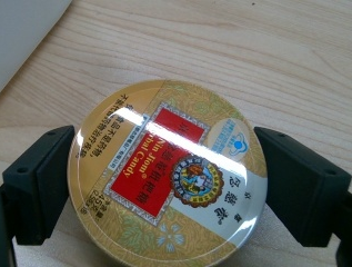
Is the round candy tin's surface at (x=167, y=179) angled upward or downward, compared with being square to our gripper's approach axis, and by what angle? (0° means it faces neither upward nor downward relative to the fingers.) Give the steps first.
Normal (right, down, forward): (0.15, -0.39, -0.91)
Fingers: (-0.13, -0.31, 0.94)
Result: 41 degrees upward
